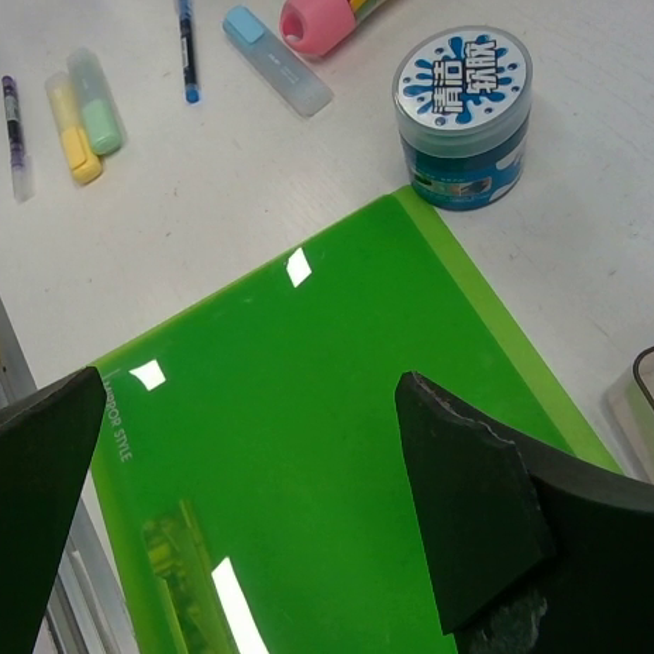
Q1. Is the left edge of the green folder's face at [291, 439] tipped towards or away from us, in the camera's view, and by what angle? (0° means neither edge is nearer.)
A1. 17 degrees away

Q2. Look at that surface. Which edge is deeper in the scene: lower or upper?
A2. upper

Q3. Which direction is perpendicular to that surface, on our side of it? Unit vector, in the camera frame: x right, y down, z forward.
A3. [-0.23, -0.33, -0.91]

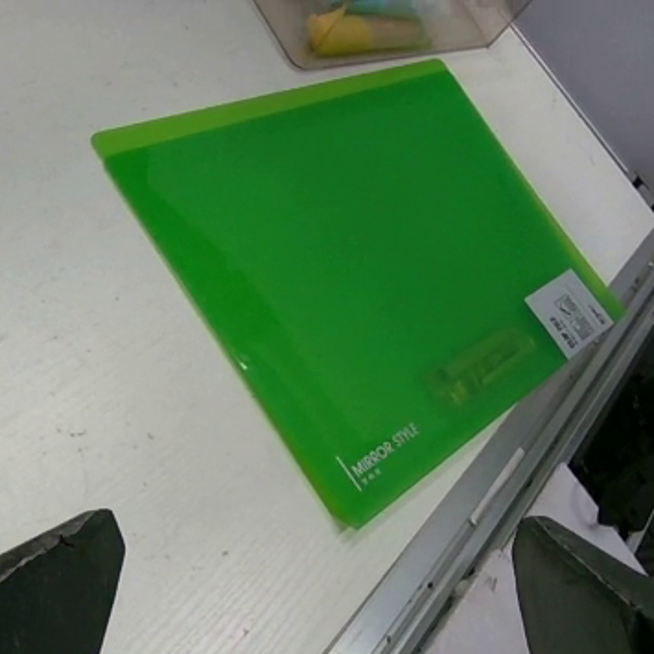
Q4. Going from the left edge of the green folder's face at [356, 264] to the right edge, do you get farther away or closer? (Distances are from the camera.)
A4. farther away

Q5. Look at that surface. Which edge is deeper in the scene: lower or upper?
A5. upper

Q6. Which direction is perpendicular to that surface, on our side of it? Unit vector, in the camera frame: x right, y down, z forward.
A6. [0.47, -0.46, -0.75]

